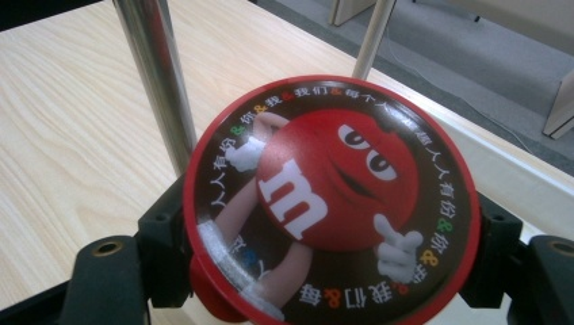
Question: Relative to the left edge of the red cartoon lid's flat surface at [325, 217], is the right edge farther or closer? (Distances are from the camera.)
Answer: Farther

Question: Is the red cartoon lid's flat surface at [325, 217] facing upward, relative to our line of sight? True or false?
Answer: True

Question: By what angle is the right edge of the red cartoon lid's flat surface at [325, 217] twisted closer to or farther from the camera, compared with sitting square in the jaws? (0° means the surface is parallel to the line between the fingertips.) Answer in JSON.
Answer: {"direction": "farther", "degrees": 4}

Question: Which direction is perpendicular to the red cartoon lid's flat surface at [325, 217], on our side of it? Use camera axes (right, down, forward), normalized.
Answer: x=0.08, y=-0.47, z=-0.88

